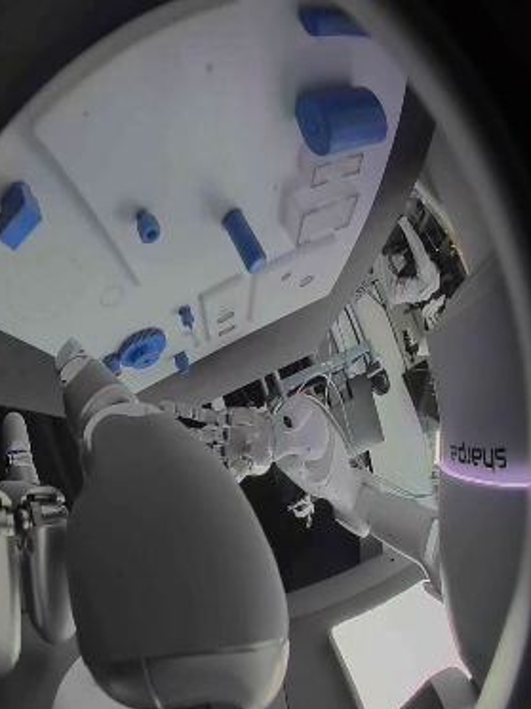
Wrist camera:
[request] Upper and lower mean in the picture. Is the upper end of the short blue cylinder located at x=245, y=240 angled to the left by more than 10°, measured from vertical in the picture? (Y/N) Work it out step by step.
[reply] Ends: upper x=229, y=211; lower x=259, y=270
Result: Y
